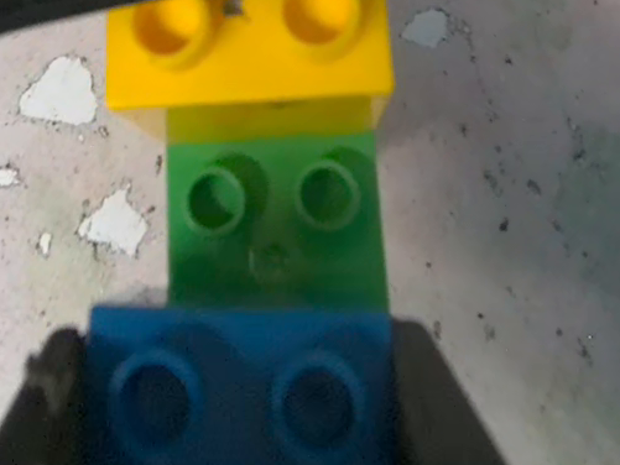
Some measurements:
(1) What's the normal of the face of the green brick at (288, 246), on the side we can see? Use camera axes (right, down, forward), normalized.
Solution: x=0.07, y=0.17, z=-0.98
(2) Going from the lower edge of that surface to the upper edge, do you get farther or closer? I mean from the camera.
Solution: closer
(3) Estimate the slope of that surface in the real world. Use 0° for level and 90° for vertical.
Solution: 12°
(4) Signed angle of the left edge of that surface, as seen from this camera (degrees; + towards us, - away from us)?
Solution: 3
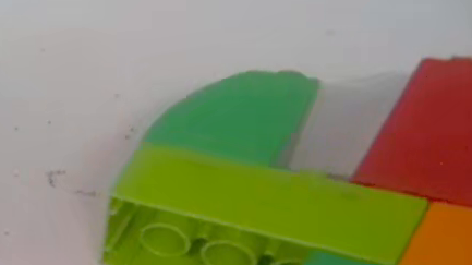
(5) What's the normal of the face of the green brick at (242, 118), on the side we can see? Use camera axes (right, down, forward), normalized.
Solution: x=0.14, y=-0.69, z=-0.71
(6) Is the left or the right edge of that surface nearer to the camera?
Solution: the left edge
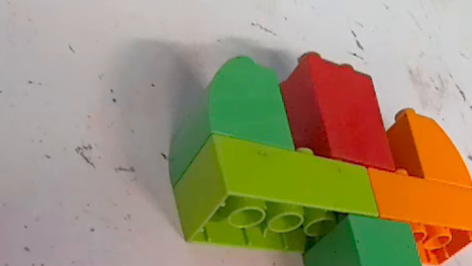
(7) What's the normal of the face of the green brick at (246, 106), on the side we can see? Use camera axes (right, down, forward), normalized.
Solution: x=0.42, y=-0.57, z=-0.71
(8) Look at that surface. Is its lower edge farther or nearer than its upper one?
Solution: nearer
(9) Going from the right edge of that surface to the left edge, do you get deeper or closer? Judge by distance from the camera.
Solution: closer
